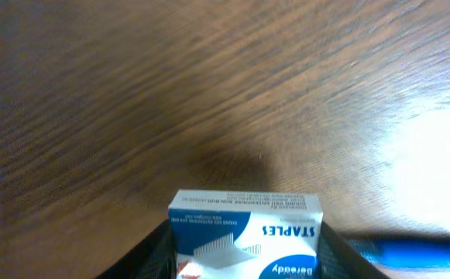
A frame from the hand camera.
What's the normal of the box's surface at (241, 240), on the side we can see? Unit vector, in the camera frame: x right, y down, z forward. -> (-0.13, 0.23, -0.96)
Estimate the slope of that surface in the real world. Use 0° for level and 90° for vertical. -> 7°
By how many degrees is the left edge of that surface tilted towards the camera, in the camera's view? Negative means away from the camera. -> -5
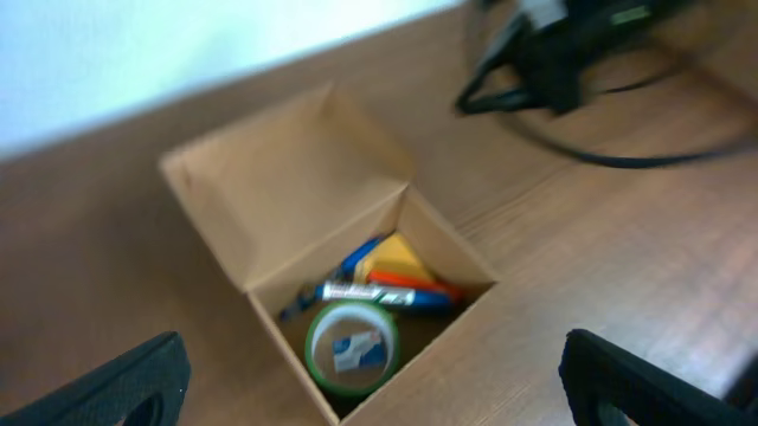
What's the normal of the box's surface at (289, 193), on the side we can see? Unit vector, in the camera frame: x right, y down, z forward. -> (0.11, -0.50, -0.86)
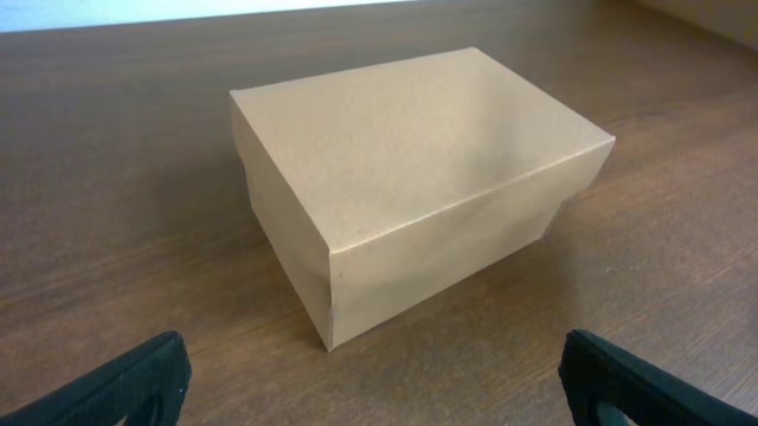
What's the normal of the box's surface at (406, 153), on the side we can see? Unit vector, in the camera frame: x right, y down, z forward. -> (0.11, -0.68, -0.73)
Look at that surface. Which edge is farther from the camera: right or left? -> The right edge
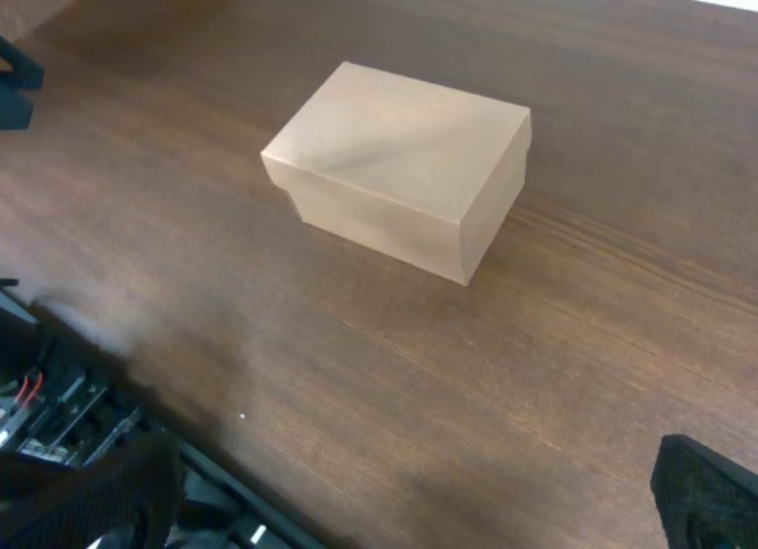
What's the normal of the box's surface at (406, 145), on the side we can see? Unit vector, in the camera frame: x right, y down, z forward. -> (-0.20, -0.51, -0.83)
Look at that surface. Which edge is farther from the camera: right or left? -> The left edge
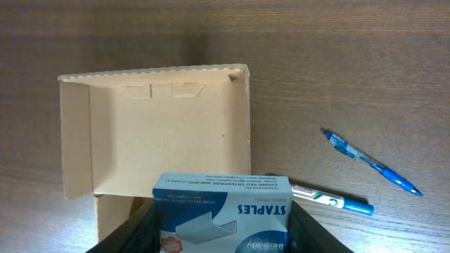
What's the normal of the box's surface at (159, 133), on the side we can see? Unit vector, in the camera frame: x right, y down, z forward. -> (-0.19, 0.06, -0.98)
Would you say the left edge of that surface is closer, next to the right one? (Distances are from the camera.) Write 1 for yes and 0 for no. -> 0
